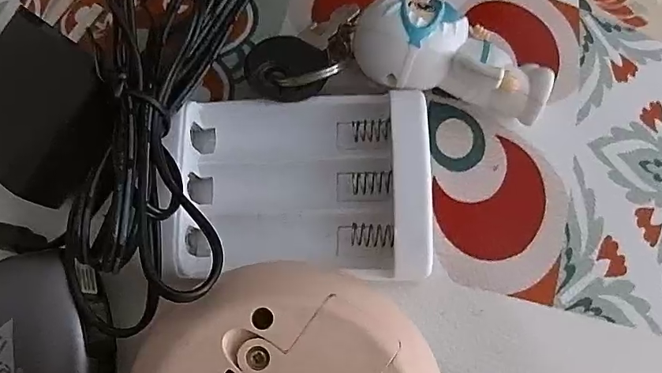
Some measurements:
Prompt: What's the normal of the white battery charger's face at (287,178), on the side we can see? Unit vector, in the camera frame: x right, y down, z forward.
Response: (-0.10, -0.14, -0.99)

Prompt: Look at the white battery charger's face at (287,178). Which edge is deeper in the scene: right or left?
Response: Left

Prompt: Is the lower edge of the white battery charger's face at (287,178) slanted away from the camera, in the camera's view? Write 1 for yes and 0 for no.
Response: 0

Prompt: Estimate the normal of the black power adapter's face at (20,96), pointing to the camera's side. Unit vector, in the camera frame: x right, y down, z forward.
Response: (-0.15, -0.19, -0.97)

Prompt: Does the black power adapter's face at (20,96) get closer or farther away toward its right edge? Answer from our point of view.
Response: Closer

